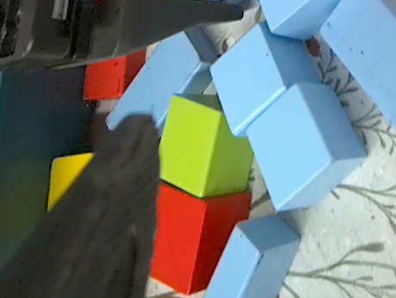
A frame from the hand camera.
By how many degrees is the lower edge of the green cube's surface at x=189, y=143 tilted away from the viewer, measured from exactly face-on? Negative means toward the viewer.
-3
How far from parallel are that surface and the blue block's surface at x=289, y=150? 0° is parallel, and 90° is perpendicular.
1 deg
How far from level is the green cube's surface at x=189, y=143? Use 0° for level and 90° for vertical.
2 deg
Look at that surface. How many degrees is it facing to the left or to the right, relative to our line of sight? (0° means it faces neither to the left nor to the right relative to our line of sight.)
41 deg left
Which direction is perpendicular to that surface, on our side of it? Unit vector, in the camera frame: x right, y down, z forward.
x=-0.64, y=-0.03, z=-0.77
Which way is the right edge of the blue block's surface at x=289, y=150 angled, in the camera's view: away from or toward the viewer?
toward
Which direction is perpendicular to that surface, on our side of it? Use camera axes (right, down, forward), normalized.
x=-0.66, y=-0.02, z=-0.75
